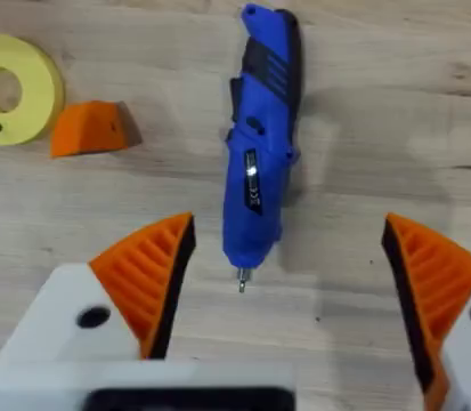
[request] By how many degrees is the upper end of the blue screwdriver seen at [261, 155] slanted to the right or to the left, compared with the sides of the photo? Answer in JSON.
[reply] {"direction": "right", "degrees": 8}
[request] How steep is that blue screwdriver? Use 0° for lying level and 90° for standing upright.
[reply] 3°
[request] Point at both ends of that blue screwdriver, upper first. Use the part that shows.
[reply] [282, 9] and [241, 291]
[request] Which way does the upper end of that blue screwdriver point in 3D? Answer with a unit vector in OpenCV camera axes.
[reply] [0.13, -0.98, -0.14]
